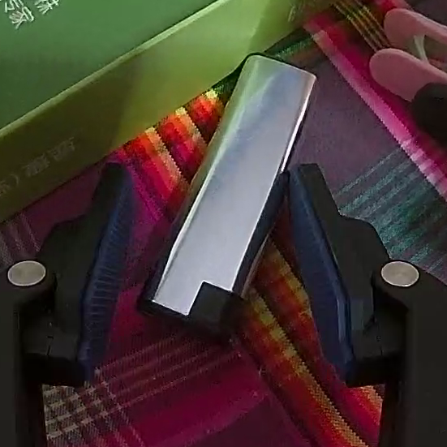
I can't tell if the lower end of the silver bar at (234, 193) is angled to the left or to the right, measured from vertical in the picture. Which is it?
left
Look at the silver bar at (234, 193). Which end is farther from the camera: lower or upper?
upper
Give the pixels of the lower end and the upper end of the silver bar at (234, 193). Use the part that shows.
(187, 324) and (277, 61)
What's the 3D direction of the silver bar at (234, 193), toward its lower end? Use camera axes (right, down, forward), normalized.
(-0.31, 0.91, -0.27)
